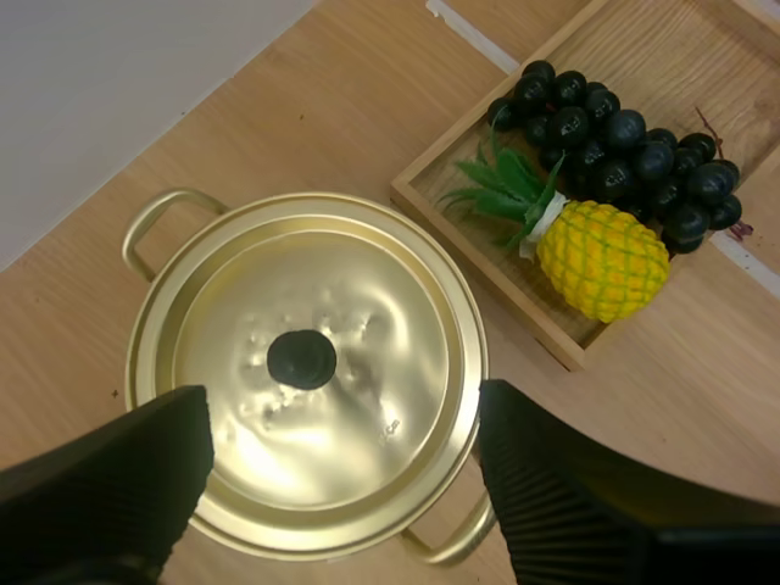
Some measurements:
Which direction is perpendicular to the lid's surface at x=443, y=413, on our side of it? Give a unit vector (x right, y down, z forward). [-0.05, -0.21, -0.98]
